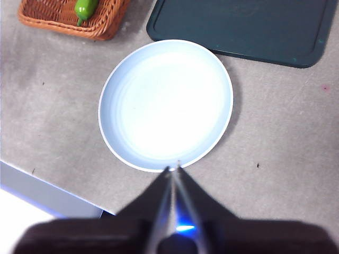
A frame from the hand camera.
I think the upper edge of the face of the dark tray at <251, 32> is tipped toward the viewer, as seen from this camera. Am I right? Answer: No
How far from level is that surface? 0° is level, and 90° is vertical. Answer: 1°
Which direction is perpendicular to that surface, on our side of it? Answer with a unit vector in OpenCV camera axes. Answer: (-0.27, -0.27, -0.92)
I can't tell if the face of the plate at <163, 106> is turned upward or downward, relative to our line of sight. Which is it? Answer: Up
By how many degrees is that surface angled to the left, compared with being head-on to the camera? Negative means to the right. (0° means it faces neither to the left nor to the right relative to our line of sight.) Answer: 18
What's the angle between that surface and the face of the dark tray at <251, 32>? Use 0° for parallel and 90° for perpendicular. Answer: 1°
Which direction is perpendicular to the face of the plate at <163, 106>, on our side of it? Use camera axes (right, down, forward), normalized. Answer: (-0.27, -0.26, -0.93)
